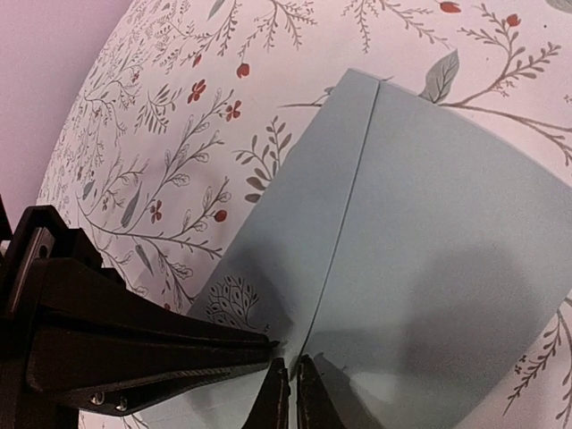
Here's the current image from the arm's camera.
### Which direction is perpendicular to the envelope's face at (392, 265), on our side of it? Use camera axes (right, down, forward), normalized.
[-0.55, -0.22, -0.80]

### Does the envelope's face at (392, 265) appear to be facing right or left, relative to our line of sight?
Left

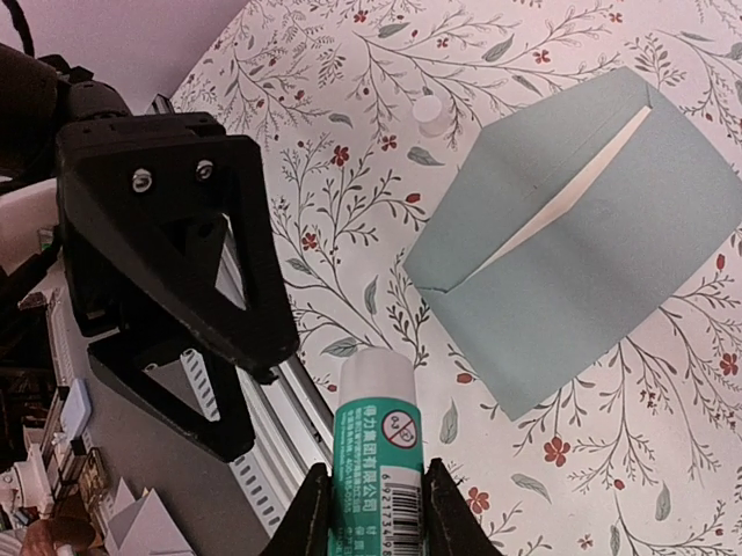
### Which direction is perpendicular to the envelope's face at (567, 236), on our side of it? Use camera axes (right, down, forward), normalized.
[-0.48, -0.14, -0.86]

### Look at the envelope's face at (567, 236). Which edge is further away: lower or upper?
The upper edge

